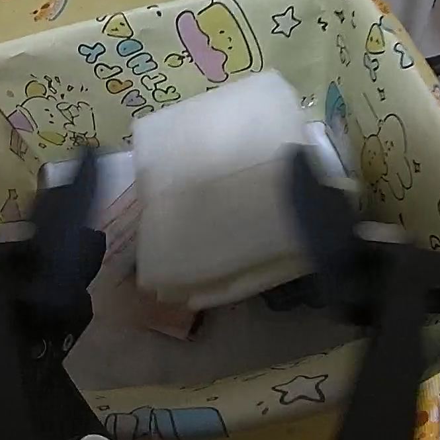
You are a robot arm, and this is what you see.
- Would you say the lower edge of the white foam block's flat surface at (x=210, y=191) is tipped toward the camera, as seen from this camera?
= yep
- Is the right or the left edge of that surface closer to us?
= the right edge
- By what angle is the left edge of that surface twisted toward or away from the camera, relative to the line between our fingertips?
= 19 degrees away from the camera
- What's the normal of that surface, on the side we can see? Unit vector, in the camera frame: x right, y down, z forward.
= (-0.27, -0.32, -0.91)
